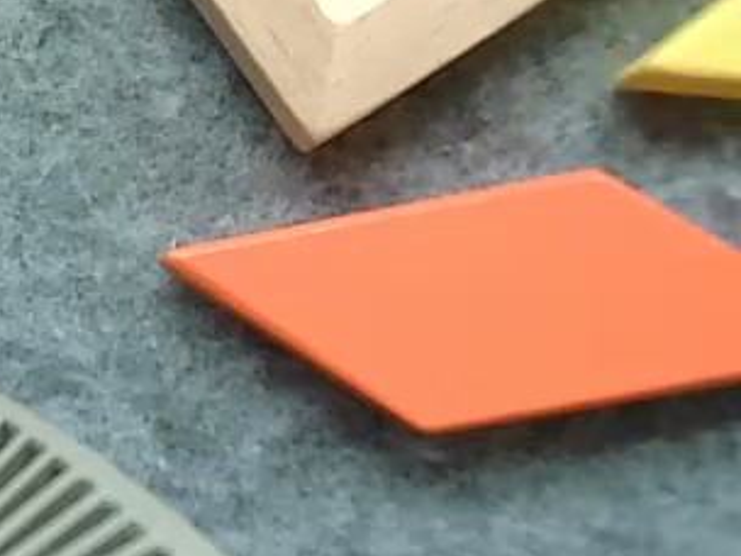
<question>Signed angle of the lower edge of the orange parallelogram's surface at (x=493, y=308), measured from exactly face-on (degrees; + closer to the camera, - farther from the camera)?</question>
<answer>1</answer>
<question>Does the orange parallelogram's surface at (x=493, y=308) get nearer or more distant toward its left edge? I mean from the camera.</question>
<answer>nearer</answer>
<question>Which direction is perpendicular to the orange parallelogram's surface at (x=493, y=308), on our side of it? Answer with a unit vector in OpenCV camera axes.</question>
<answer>[0.20, -0.05, -0.98]</answer>
